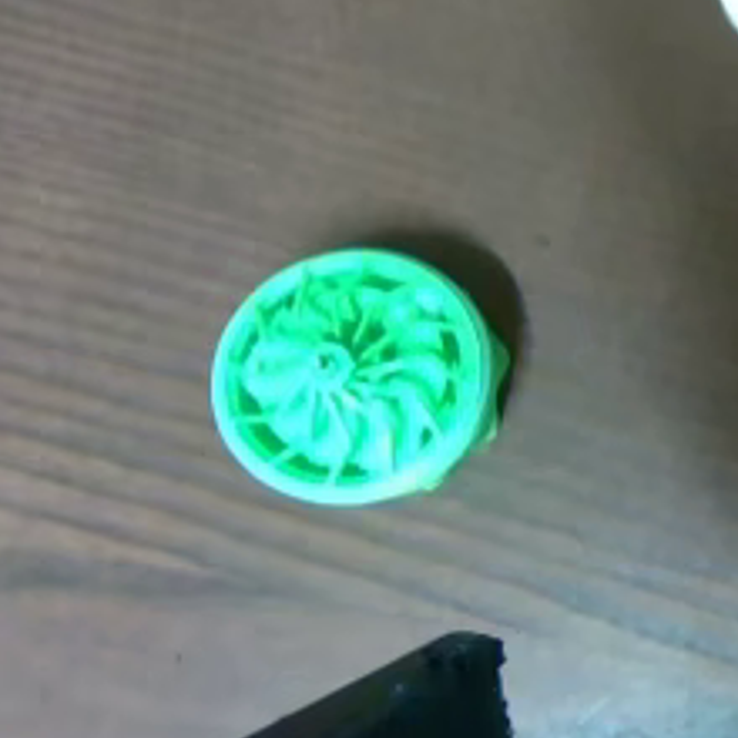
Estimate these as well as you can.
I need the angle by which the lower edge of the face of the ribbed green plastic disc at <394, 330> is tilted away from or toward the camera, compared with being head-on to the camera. Toward the camera by 7°.
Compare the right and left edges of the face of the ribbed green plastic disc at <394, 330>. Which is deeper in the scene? The left edge.
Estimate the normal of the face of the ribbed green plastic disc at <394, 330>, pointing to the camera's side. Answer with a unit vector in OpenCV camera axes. (-0.32, -0.09, -0.94)
